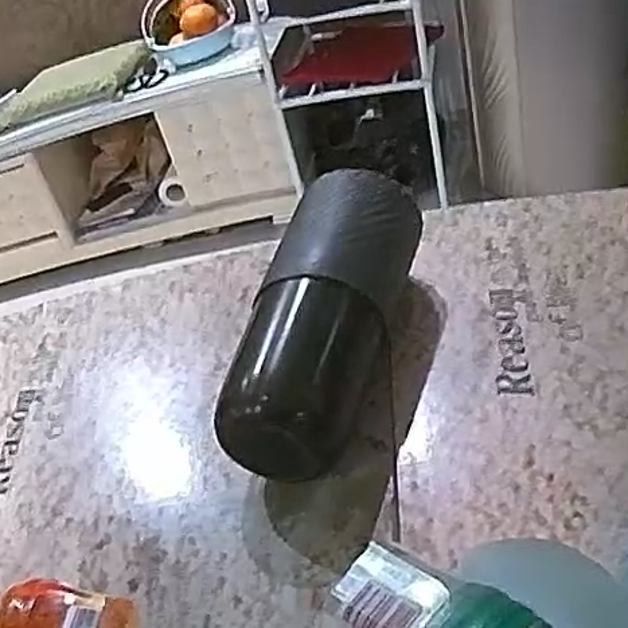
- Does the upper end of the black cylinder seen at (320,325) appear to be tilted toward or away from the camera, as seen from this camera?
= Away.
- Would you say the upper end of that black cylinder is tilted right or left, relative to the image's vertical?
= Right.
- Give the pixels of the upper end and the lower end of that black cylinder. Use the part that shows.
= (377,174) and (269,479)
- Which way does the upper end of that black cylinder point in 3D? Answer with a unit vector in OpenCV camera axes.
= [0.27, -0.77, 0.58]
